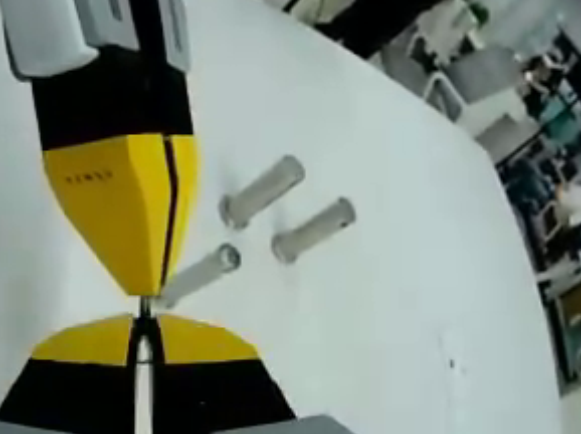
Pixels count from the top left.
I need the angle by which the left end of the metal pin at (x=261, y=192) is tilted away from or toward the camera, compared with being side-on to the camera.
Away by 37 degrees

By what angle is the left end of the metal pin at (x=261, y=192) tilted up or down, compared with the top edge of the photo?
Down by 38 degrees

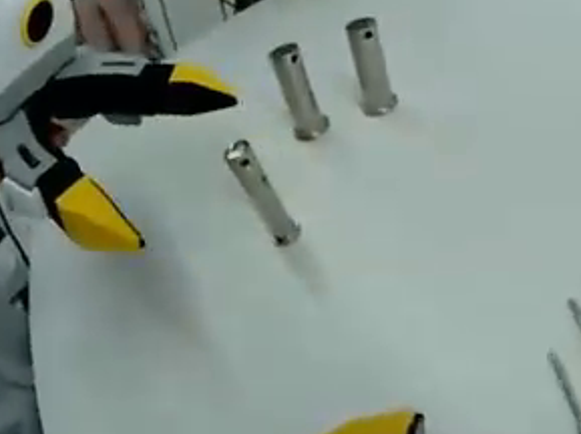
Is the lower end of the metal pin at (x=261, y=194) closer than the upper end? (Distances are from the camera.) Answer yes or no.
No

